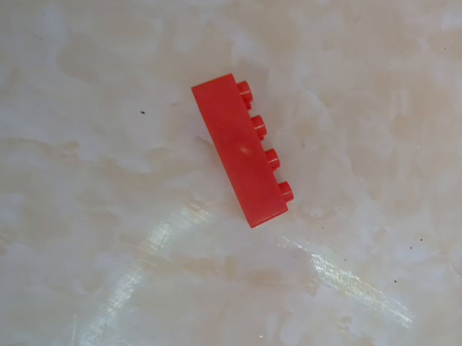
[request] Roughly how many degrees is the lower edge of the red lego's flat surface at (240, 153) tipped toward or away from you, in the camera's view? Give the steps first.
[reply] Normal (right, down, forward): [-0.03, -0.06, -1.00]
Result: Toward by 6°.
